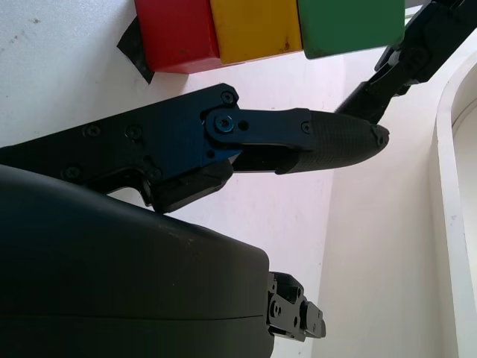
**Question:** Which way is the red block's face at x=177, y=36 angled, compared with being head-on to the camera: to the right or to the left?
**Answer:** left

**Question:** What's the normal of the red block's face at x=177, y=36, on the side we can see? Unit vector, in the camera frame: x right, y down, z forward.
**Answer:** x=-0.43, y=0.34, z=-0.84

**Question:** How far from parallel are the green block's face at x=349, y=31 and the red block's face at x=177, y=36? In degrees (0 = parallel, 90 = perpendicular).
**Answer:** 20°

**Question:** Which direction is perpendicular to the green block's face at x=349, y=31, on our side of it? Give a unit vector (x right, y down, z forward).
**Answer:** x=-0.10, y=0.39, z=-0.92

